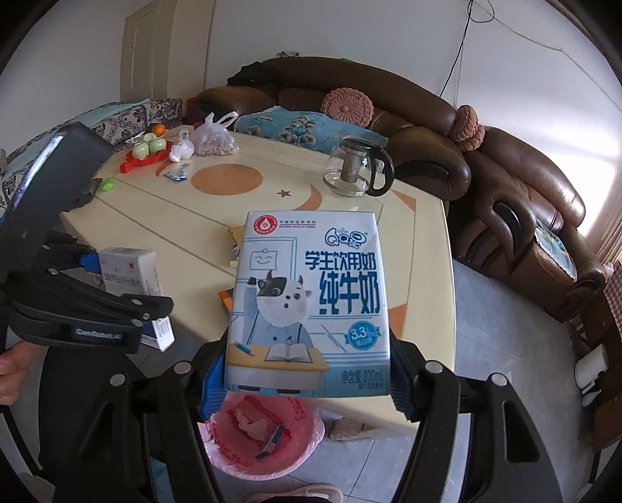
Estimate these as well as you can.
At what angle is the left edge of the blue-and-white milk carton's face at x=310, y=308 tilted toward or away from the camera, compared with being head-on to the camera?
0 degrees
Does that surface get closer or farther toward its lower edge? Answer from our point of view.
closer
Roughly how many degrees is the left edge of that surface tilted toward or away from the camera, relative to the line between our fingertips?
1 degree away from the camera
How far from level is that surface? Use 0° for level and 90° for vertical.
21 degrees
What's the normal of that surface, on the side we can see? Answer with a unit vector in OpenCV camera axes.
x=0.00, y=-0.47, z=-0.88
